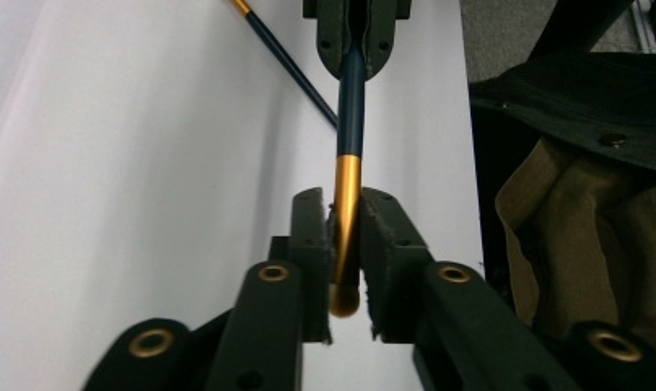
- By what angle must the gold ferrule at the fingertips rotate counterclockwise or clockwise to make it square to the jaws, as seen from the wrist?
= Turn it counterclockwise by 3°.
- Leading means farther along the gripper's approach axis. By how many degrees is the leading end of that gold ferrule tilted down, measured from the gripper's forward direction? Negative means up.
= -70
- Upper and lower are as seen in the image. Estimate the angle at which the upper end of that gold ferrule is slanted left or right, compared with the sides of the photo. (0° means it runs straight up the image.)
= Right by 2°.
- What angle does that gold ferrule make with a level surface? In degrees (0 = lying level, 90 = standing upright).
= 13°.
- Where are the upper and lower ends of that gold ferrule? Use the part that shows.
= (350, 155) and (344, 285)
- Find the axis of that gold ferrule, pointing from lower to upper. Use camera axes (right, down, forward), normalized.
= (0.05, -1.00, 0.05)
